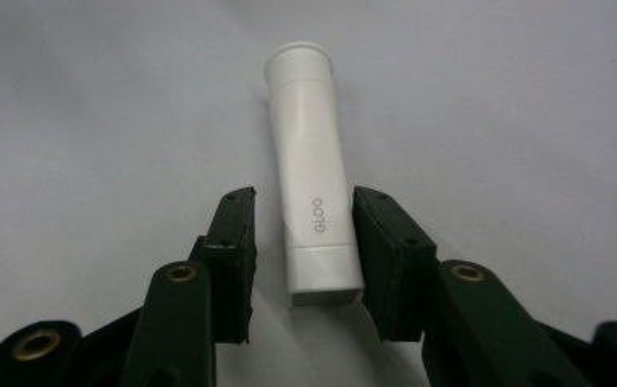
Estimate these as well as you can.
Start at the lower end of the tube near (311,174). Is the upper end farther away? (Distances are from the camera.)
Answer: yes
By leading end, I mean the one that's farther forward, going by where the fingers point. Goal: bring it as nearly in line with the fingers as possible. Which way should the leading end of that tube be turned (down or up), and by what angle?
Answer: turn it down by 43°
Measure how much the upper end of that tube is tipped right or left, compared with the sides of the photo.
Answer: left by 6°
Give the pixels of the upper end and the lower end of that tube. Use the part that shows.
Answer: (296,42) and (325,303)
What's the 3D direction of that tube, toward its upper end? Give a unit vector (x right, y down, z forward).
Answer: [-0.09, -0.87, 0.48]
